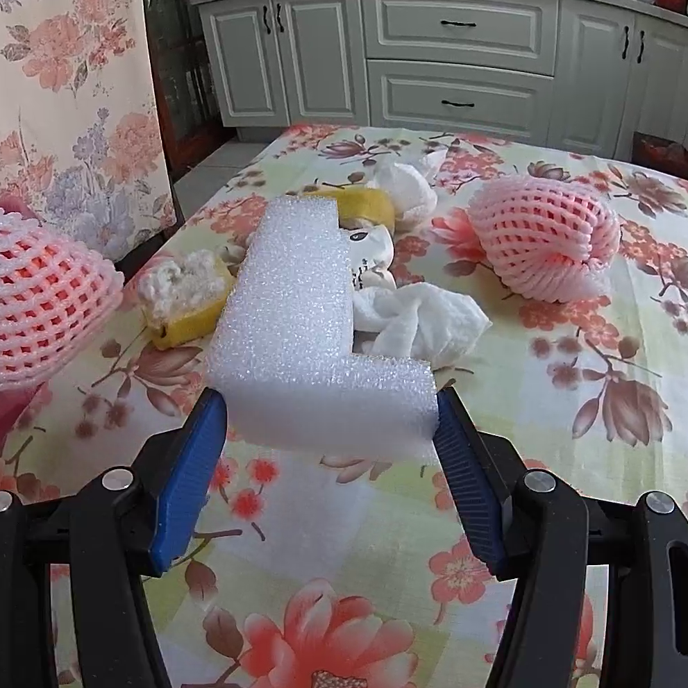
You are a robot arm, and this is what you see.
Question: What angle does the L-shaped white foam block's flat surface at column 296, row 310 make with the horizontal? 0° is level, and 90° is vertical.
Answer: 7°

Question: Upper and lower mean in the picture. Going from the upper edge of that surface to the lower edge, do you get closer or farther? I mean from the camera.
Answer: Closer

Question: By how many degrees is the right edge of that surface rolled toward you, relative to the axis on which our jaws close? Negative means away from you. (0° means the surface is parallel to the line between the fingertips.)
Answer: 1

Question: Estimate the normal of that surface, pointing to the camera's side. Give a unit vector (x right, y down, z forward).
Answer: [0.01, -0.58, -0.82]

